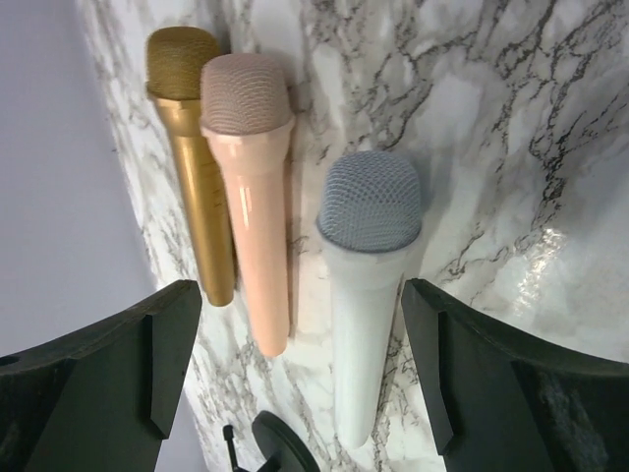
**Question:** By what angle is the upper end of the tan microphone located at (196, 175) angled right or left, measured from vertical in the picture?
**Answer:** 13 degrees left.

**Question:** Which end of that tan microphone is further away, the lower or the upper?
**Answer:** Lower.

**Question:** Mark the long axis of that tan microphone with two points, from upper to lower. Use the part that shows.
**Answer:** (161, 28) and (227, 304)

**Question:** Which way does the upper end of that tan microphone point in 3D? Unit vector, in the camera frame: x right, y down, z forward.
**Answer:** x=0.03, y=-0.69, z=-0.73

